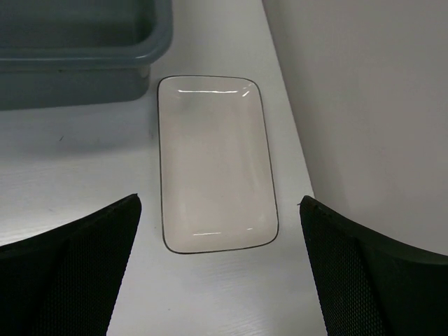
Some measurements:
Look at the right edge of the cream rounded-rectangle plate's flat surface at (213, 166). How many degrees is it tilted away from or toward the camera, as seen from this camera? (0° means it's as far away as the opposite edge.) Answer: Away by 9 degrees.
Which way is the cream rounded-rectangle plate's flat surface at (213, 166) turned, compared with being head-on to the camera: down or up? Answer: Up.
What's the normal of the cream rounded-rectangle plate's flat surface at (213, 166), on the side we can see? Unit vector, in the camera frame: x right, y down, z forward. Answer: [0.19, -0.25, -0.95]
